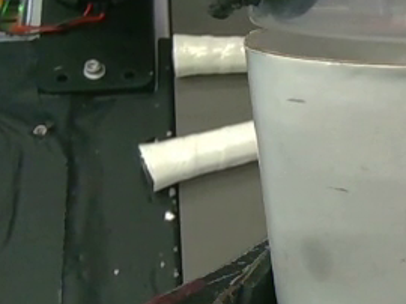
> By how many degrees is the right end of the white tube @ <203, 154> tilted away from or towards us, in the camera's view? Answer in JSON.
{"direction": "away", "degrees": 6}
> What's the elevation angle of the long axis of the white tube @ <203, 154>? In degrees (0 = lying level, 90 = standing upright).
4°
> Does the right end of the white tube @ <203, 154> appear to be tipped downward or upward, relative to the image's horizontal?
up
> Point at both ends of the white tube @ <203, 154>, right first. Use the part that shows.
<256, 139> and <145, 170>
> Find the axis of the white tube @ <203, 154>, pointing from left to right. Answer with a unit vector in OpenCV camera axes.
[0.95, -0.29, 0.10]
